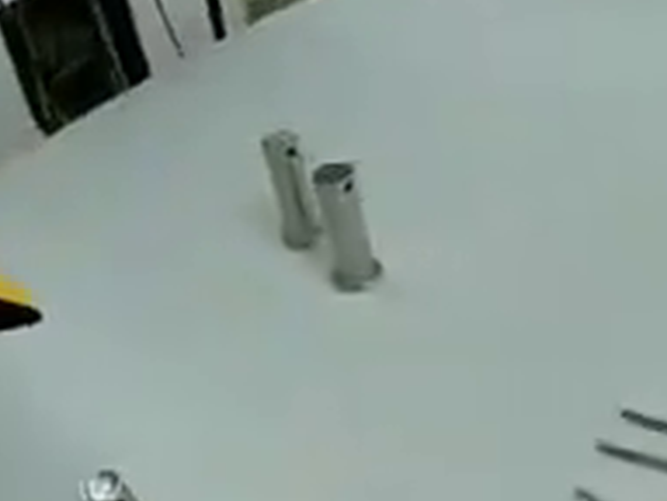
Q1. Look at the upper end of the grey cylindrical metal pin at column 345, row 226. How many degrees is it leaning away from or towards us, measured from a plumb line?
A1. 1° away from us

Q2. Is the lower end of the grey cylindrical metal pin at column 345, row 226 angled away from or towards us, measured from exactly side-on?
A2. away from us

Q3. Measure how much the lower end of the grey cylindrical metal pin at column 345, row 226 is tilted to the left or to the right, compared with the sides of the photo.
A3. 13° to the right

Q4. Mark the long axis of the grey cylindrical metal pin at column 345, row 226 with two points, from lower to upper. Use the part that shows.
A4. column 360, row 289 and column 331, row 163

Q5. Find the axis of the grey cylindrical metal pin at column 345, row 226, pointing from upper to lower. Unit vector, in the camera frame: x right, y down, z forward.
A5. (0.20, 0.79, 0.58)

